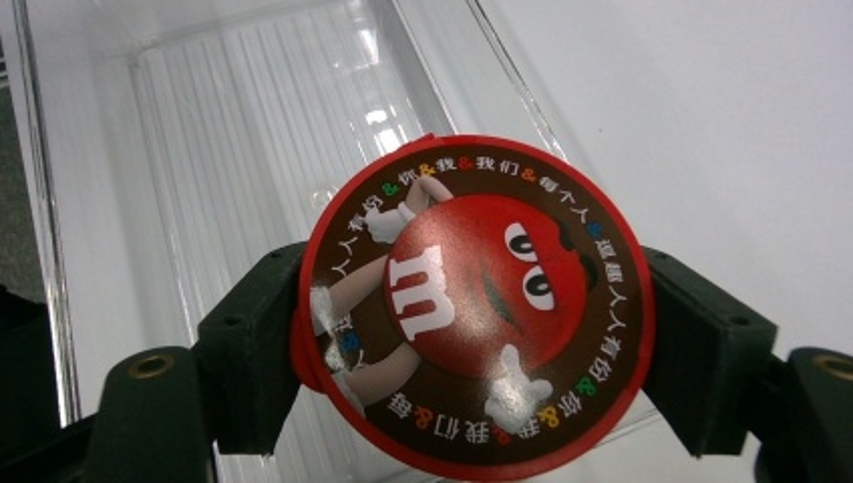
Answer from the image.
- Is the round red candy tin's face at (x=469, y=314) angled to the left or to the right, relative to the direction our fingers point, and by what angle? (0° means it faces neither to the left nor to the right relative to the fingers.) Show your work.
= Normal (right, down, forward): (0.01, -0.28, -0.96)
Fingers: (-0.01, -0.31, 0.95)
Result: 0 deg.
